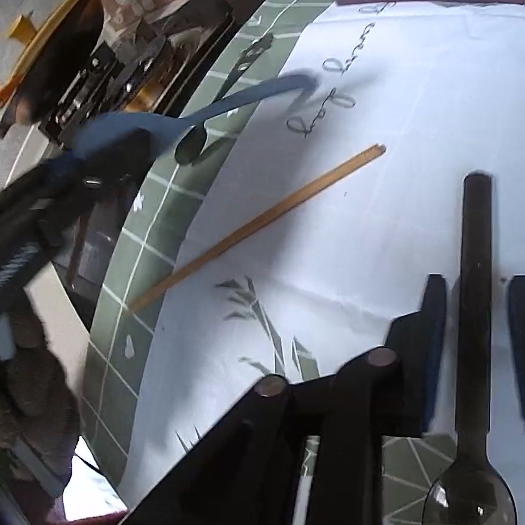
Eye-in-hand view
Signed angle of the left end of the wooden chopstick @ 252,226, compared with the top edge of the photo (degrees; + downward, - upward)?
33
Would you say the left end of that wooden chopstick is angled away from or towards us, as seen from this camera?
Away
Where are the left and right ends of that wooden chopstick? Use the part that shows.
129,313 and 385,147
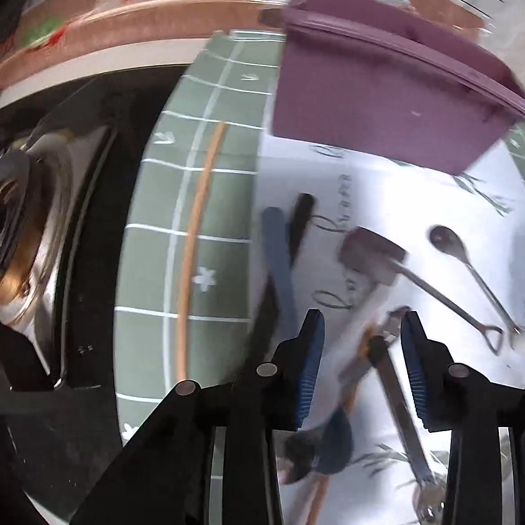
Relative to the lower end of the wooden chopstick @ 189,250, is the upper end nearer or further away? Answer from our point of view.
Further away
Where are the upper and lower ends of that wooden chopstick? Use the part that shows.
222,122 and 181,382
